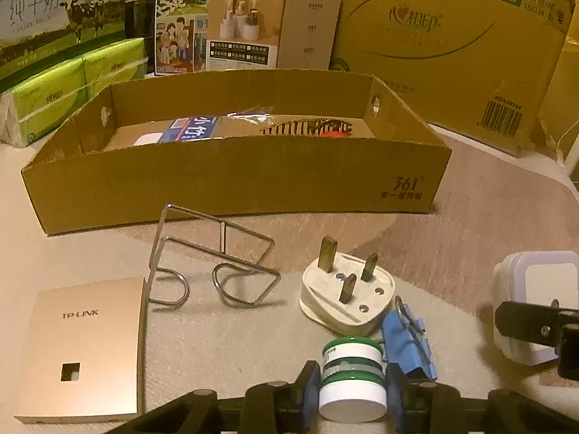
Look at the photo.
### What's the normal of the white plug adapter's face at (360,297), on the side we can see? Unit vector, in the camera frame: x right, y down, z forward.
[0.05, -0.77, -0.63]

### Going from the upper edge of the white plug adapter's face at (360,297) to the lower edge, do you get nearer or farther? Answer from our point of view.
Nearer.

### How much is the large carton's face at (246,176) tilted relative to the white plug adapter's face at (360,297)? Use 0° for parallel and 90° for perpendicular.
90 degrees.

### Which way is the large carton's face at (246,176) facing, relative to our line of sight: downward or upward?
Down.

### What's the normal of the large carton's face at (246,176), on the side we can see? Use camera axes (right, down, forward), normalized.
[0.12, 0.63, -0.77]

